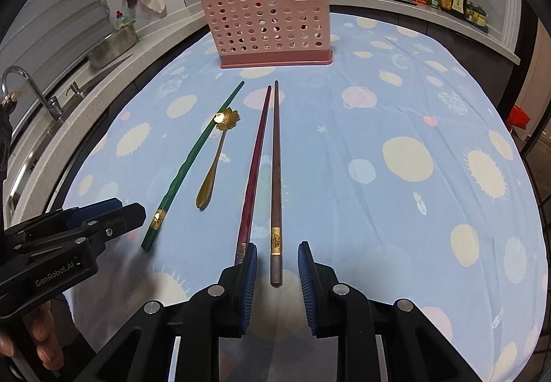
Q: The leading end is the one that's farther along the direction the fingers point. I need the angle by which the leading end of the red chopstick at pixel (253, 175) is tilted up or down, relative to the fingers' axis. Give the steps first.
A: Ends: upper (269, 85); lower (240, 265)
Axis, lower to upper (right, down, forward): x=0.07, y=-0.85, z=0.53
Fingers: x=0.00, y=-0.23, z=0.97
Result: 45 degrees up
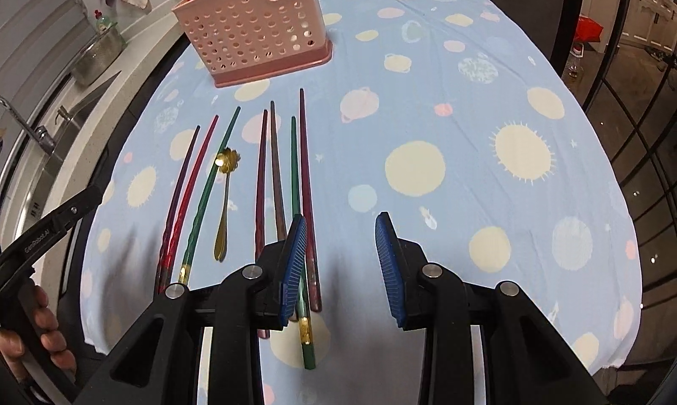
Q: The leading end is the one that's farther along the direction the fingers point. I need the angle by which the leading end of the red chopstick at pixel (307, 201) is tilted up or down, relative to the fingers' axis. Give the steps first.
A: Ends: upper (301, 88); lower (317, 312)
Axis, lower to upper (right, down, forward): x=-0.12, y=-0.88, z=0.46
Fingers: x=0.00, y=-0.42, z=0.91
Result: 38 degrees up
